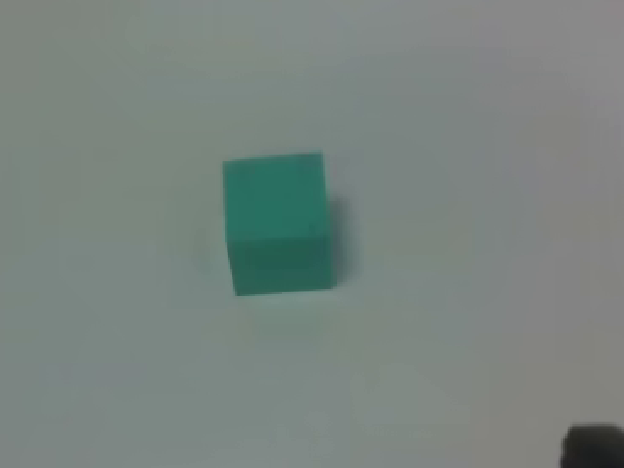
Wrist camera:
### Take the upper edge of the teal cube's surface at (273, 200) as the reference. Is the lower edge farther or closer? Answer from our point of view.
closer

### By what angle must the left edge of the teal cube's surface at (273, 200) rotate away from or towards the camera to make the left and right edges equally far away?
turn it towards the camera by 6°

